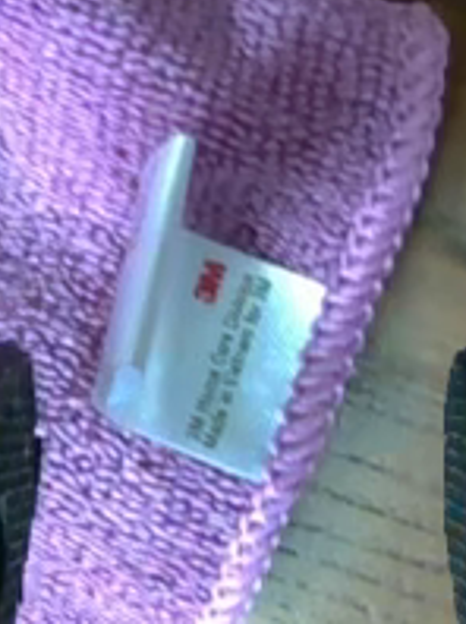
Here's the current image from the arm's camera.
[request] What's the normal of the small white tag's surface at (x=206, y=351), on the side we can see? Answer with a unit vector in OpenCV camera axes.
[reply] (-0.18, 0.46, -0.87)
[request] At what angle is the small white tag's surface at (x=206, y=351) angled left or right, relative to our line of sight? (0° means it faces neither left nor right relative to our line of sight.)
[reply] Left by 13 degrees.
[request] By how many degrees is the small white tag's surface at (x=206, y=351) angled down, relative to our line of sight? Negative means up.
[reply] 30
